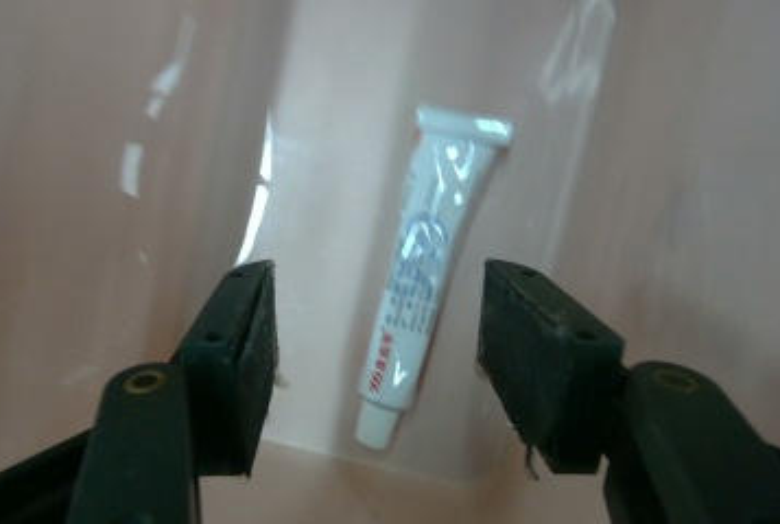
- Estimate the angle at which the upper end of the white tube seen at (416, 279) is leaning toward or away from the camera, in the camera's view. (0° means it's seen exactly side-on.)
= away by 2 degrees
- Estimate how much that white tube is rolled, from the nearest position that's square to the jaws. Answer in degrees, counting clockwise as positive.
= 15
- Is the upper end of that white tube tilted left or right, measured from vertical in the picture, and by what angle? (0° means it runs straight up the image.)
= right by 14 degrees
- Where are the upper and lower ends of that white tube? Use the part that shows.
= (459, 110) and (373, 447)
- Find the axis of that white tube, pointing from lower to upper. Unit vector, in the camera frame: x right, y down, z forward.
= x=0.25, y=-0.97, z=0.06
